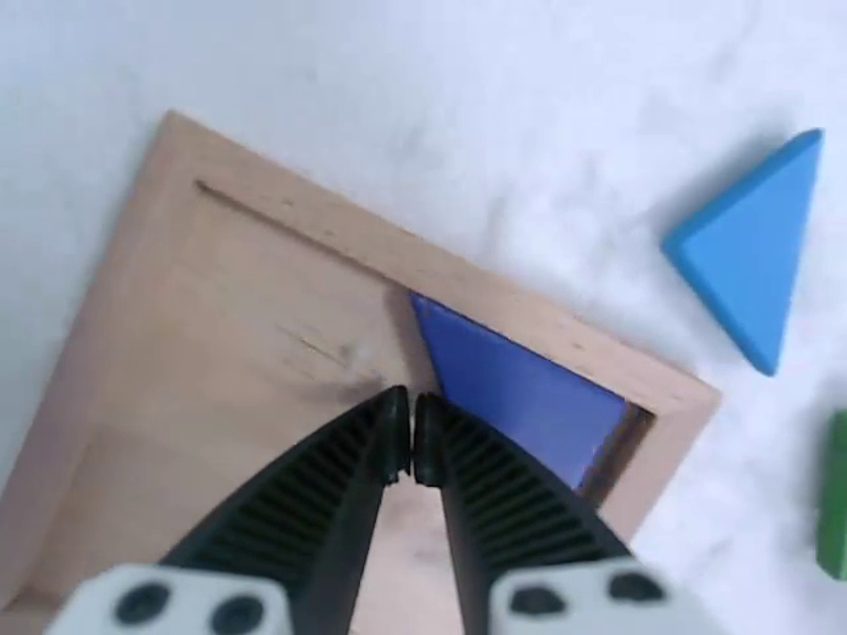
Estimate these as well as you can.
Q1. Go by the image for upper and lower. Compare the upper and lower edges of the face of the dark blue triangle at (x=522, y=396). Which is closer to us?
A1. Upper

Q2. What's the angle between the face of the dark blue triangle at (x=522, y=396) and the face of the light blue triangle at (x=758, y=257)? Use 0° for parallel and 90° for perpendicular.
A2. 5°

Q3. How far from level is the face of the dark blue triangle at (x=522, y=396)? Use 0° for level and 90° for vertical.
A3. 6°

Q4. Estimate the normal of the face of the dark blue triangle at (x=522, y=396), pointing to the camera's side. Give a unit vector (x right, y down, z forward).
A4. (-0.07, 0.26, -0.96)

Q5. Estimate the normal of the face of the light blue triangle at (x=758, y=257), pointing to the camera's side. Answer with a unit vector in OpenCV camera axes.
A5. (-0.03, 0.18, -0.98)

